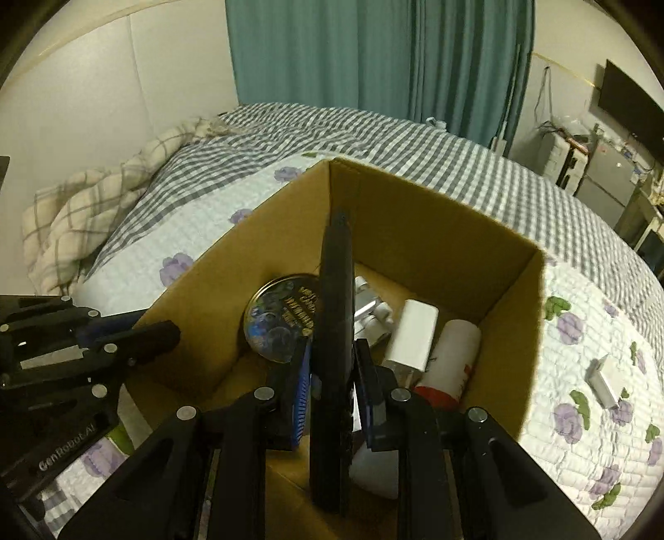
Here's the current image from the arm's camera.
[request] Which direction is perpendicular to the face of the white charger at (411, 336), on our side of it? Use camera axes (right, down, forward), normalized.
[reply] (0.01, -0.61, -0.79)
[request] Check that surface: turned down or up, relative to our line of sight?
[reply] Up
